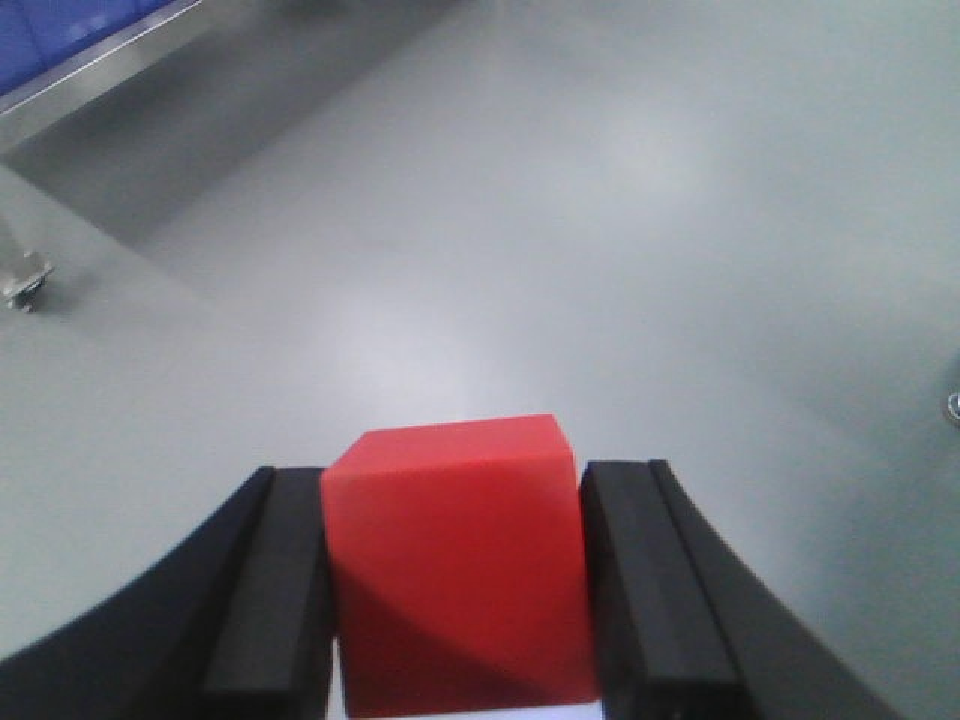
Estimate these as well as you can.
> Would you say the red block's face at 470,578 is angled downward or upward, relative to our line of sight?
down
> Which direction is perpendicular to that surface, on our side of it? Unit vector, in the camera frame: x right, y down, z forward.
[0.08, 0.22, -0.97]
